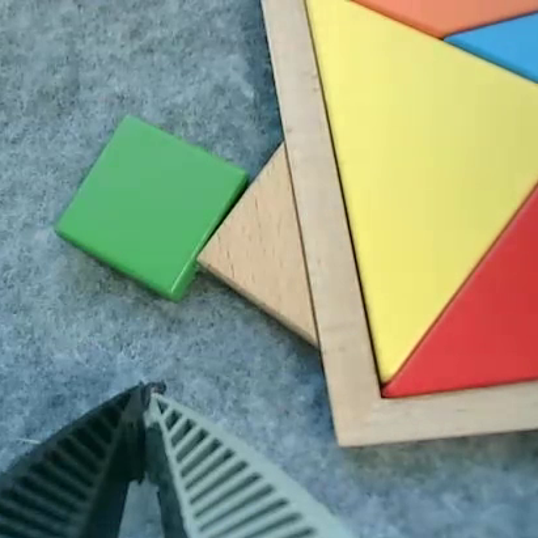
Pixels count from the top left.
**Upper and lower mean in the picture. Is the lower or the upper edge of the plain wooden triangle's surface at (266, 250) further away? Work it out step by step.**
Normal (right, down, forward): (-0.04, -0.24, -0.97)
Result: Upper.

